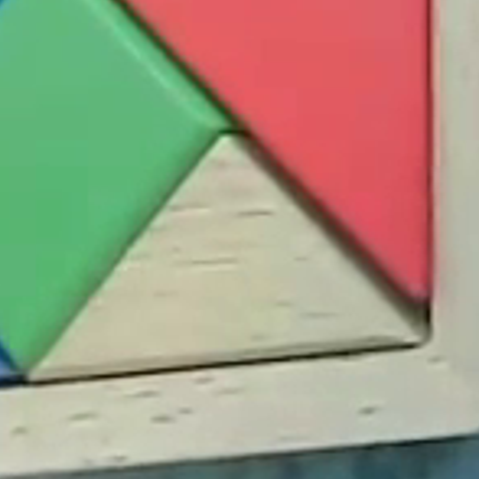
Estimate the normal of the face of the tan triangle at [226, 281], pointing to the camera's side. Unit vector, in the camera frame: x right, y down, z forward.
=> (-0.65, -0.03, -0.76)
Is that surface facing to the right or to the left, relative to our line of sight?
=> To the left.
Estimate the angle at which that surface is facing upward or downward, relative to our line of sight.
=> 0 degrees.
